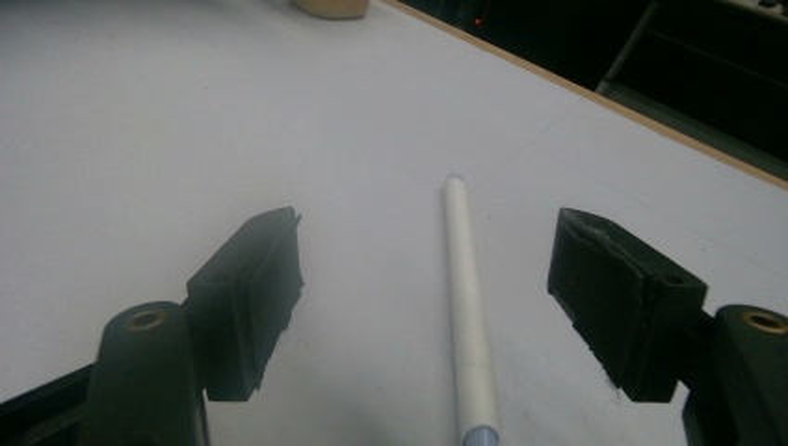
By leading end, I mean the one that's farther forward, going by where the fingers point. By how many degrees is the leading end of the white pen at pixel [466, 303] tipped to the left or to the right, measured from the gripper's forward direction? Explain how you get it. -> Ends: upper [453, 177]; lower [480, 445]
Axis, lower to upper (right, down, forward): [0.05, -0.66, 0.75]
Fingers: [-0.01, -0.31, 0.95]
Result: Right by 4°
